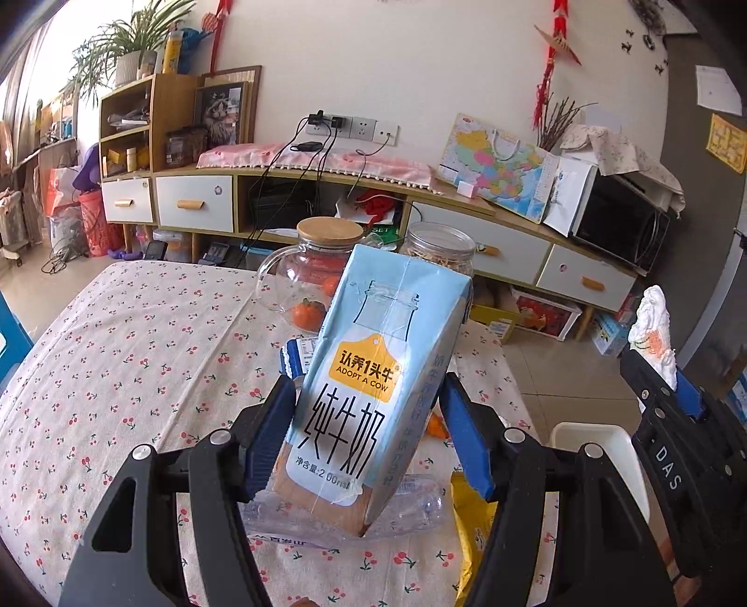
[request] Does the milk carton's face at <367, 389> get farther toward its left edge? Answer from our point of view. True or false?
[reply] true
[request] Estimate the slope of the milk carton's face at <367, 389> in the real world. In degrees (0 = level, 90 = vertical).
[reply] 44°
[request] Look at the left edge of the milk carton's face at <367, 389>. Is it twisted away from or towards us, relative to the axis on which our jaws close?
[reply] away
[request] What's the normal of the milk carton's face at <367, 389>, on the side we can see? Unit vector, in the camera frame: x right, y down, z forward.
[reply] x=-0.25, y=-0.27, z=-0.93
